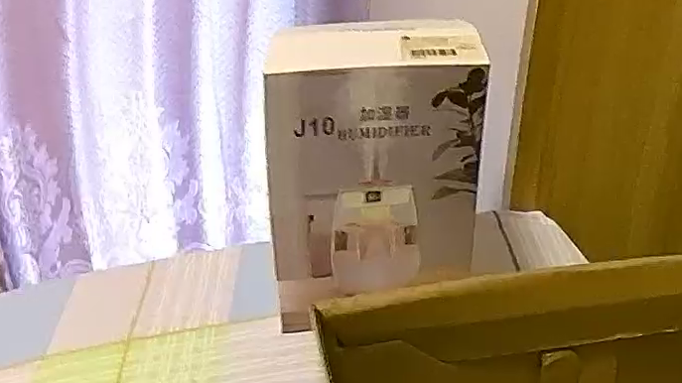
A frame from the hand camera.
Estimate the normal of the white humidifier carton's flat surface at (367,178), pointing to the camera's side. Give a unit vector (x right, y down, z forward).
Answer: x=0.01, y=0.39, z=-0.92
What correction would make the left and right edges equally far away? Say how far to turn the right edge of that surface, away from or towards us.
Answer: turn it 2° towards us
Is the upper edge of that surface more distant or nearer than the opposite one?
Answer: nearer
